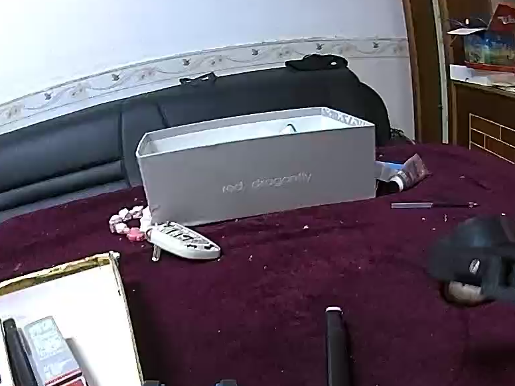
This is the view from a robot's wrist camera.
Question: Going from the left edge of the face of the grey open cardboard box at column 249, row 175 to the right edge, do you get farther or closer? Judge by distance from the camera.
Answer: Farther

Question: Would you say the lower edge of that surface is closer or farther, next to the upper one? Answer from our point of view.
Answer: Farther

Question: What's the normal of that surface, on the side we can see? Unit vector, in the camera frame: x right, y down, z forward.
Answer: [0.20, 0.32, -0.93]

